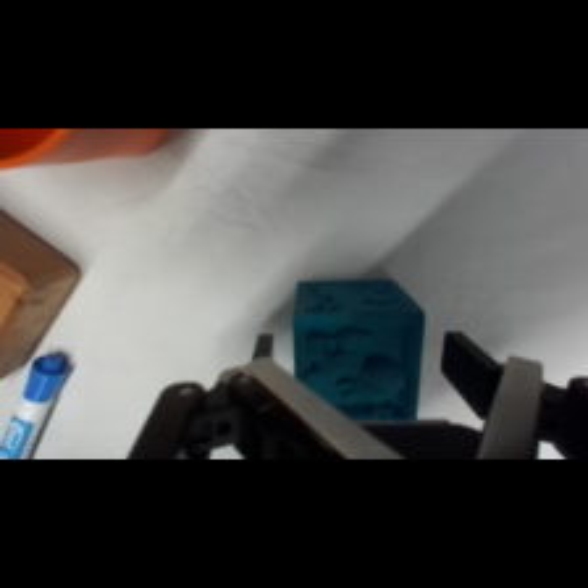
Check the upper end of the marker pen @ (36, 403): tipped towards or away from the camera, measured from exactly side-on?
towards
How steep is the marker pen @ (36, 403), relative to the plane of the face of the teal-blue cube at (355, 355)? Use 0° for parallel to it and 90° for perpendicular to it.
1 degree
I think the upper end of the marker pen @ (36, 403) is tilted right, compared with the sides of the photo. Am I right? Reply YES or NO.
YES
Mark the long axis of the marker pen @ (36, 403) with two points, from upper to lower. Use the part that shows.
(59, 354) and (10, 458)
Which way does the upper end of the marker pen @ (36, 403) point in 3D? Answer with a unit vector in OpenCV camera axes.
[0.52, -0.83, -0.20]
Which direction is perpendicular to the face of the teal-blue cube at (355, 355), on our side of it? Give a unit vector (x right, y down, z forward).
[-0.06, 0.21, -0.98]
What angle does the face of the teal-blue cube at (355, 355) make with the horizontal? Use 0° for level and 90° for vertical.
4 degrees
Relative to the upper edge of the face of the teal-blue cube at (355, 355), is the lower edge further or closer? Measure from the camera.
further
